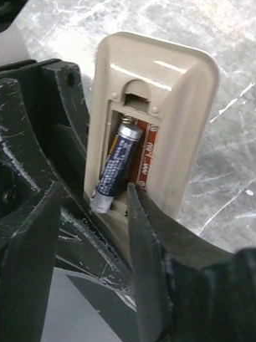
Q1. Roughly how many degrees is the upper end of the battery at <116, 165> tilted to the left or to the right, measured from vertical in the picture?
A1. right by 22 degrees

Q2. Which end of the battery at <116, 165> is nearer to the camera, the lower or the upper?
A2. upper

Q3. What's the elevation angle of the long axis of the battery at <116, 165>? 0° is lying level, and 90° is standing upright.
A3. 16 degrees

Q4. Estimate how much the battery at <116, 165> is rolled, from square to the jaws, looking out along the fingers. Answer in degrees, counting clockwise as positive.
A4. 18

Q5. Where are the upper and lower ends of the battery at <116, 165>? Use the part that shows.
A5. <135, 119> and <97, 212>

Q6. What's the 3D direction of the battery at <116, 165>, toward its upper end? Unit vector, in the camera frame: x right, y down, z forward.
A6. (0.33, -0.76, -0.56)

